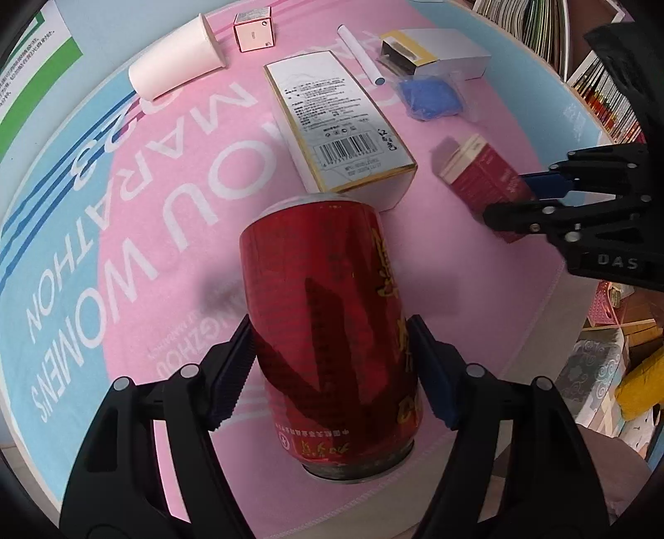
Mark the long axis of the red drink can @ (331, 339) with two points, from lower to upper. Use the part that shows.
(368, 478) and (298, 196)
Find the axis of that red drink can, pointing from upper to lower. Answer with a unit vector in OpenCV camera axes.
x=0.23, y=0.96, z=-0.17
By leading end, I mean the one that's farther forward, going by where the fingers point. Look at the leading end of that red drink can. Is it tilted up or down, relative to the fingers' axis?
up
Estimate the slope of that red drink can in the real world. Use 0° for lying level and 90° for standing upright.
0°
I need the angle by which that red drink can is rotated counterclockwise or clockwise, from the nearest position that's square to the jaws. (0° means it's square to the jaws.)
16° counterclockwise
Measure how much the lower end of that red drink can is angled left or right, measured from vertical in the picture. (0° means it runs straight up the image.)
14° right
